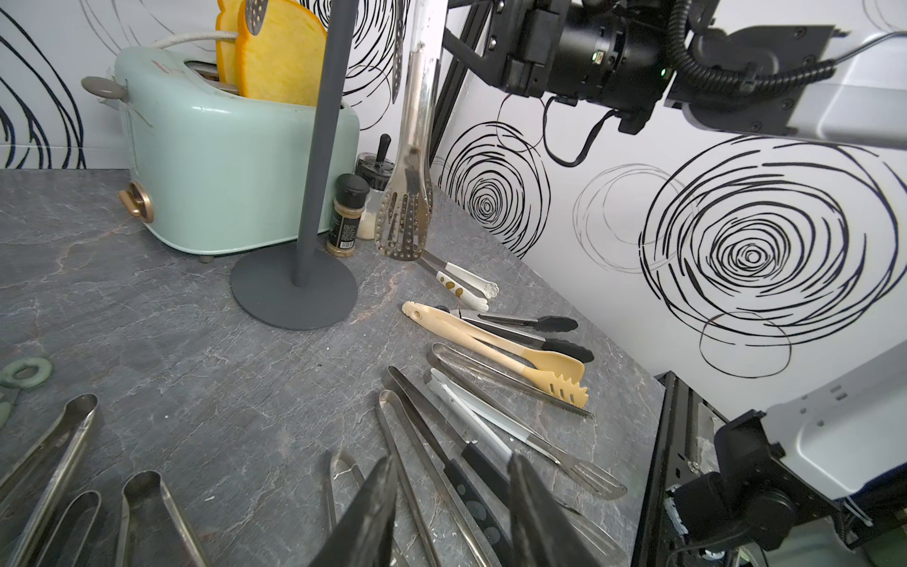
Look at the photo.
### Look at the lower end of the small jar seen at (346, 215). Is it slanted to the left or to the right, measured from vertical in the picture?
left

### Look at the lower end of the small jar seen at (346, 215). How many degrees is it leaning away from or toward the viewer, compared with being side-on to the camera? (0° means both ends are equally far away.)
away by 34 degrees

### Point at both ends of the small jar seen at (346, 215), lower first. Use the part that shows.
(338, 256) and (354, 174)

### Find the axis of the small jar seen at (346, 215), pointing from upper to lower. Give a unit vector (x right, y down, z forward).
(-0.39, 0.70, 0.60)

